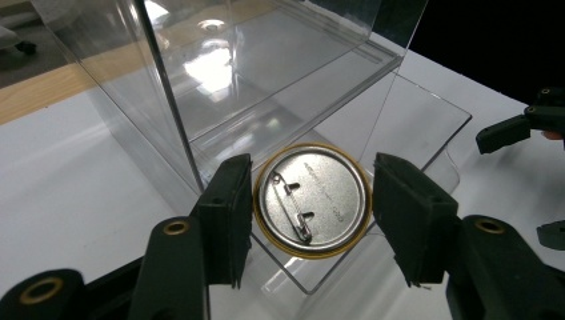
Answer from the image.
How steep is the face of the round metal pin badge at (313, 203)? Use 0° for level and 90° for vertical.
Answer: 16°
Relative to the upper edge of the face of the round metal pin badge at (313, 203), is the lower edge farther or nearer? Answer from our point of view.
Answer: nearer
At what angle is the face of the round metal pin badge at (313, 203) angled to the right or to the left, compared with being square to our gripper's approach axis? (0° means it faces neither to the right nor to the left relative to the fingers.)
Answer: right by 2°
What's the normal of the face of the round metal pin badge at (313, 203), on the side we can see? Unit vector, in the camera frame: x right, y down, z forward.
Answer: x=0.02, y=-0.37, z=-0.93
